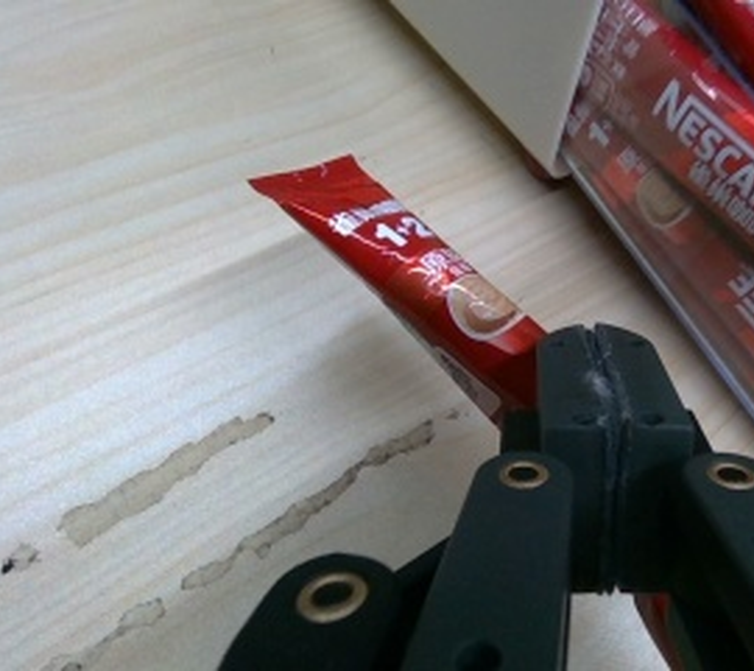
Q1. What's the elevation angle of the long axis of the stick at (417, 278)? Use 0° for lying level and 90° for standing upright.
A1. 5 degrees.

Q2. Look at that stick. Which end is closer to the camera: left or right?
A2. Right.

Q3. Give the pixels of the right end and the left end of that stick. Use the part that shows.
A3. (542, 392) and (278, 151)

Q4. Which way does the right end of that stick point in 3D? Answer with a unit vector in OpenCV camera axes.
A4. [0.69, 0.67, -0.27]

